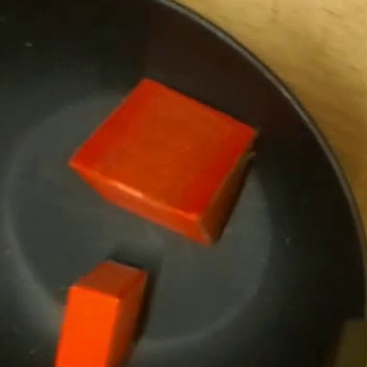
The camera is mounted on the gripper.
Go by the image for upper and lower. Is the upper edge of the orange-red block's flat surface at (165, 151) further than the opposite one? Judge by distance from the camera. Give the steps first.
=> Normal (right, down, forward): (0.15, -0.63, -0.77)
Result: Yes.
